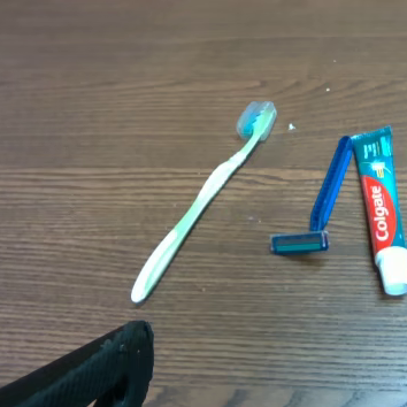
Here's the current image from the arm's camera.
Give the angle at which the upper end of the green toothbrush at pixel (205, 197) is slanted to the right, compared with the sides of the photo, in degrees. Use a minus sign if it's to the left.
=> 37
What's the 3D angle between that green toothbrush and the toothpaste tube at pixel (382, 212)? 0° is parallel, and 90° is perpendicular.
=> 24°
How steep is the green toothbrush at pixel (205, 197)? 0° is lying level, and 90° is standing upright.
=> 2°
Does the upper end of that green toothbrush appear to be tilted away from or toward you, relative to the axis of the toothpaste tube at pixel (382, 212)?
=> toward
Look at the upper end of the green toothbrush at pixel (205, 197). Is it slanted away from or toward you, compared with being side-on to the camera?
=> away
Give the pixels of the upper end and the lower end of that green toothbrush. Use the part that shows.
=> (274, 105) and (130, 300)
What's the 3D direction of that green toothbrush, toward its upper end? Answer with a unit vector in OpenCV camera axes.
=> x=0.52, y=-0.75, z=0.41
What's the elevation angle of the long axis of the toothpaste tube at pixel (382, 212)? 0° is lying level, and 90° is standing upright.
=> 1°
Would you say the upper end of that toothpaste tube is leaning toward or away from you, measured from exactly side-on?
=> away
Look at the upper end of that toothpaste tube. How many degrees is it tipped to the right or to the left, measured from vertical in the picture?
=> 9° left
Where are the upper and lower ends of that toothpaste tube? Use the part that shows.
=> (369, 129) and (396, 295)
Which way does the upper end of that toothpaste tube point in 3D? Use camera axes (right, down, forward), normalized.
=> x=0.16, y=-0.76, z=0.62
